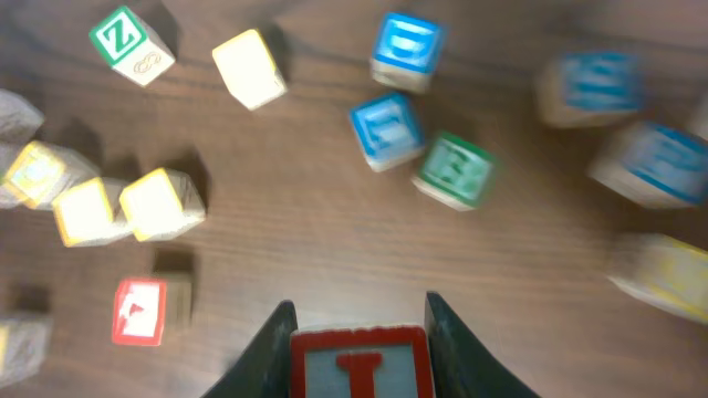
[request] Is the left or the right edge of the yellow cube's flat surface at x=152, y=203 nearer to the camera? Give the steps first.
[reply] Normal (right, down, forward): [-0.08, -0.05, -1.00]
Result: the right edge
